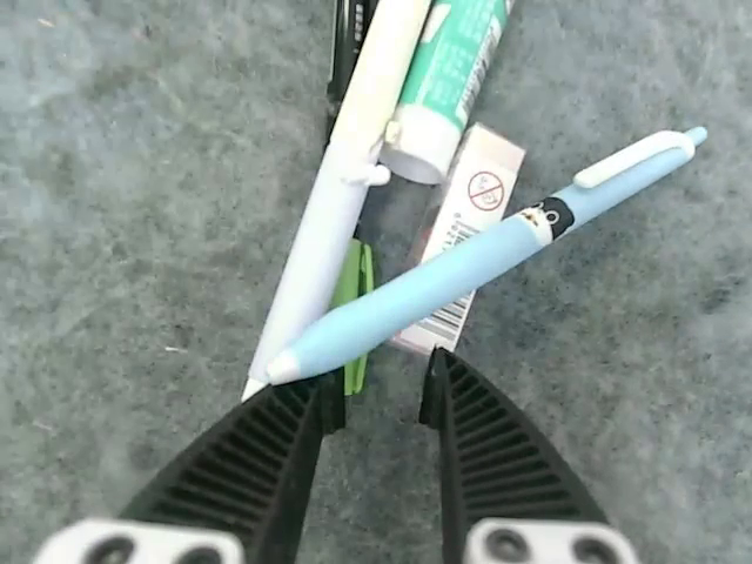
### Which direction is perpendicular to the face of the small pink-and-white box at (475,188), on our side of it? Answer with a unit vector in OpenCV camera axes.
[0.17, -0.09, -0.98]

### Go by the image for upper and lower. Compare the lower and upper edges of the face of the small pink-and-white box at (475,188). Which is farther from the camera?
upper

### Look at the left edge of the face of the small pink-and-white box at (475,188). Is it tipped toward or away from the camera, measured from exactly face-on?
toward

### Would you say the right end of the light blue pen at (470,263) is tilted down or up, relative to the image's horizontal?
up

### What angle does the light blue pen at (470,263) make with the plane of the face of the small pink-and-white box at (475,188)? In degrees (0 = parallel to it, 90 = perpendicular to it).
3°

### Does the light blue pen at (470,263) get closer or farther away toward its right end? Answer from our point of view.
farther away

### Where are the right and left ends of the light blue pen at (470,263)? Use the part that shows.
(704,127) and (268,380)

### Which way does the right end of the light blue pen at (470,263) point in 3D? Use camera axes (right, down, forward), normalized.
[0.85, -0.47, 0.24]

